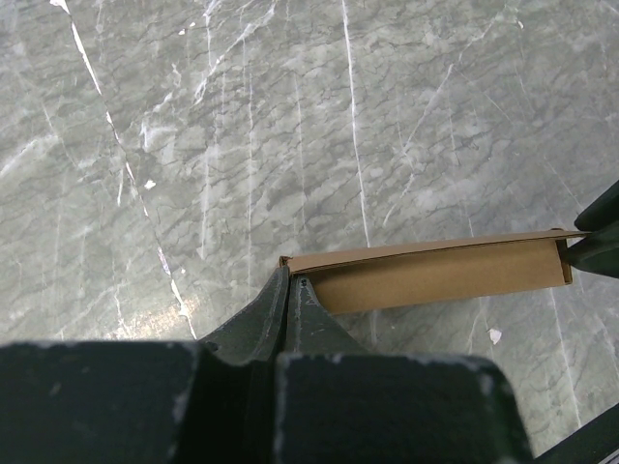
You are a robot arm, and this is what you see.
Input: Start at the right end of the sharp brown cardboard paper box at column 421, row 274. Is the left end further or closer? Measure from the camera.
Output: closer
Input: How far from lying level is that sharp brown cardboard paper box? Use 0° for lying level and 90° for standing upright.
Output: 2 deg
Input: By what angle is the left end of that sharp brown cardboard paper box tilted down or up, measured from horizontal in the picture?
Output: down by 6 deg
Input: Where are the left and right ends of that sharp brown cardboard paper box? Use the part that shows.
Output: column 282, row 290 and column 589, row 255
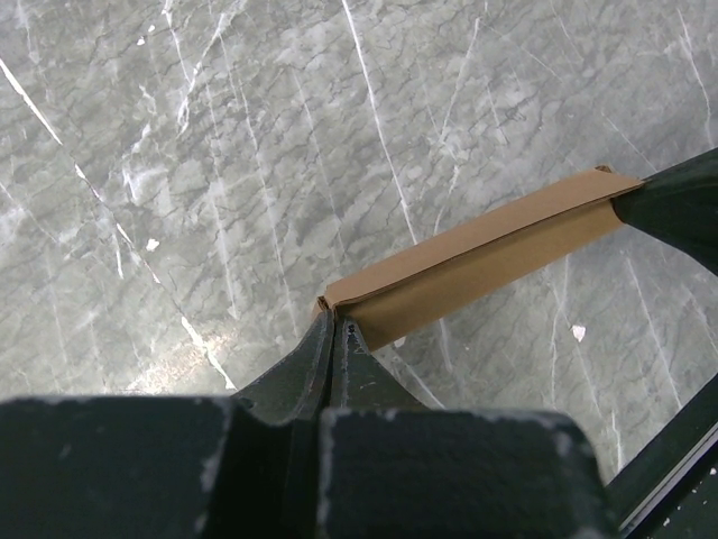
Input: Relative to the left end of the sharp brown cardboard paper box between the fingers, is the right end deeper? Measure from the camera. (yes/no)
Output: yes
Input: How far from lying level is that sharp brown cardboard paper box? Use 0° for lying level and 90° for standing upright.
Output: 2 deg
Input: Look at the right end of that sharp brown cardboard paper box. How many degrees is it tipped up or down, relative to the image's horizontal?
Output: up by 26 deg
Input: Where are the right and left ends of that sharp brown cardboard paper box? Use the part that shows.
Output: column 638, row 177 and column 326, row 332
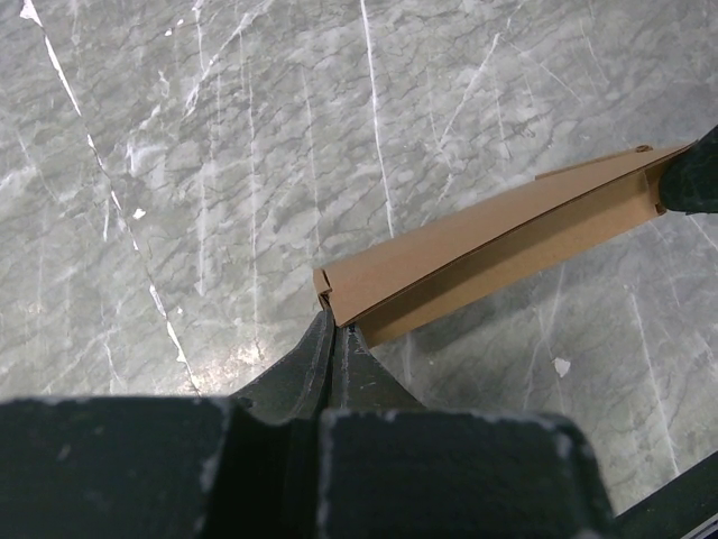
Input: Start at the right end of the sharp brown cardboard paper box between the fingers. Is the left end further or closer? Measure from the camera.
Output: closer
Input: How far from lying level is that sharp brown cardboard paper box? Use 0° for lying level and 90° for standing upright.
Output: 2 deg
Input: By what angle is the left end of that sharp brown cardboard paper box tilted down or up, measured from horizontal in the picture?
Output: down by 24 deg
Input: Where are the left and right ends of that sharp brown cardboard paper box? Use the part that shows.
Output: column 329, row 322 and column 694, row 156
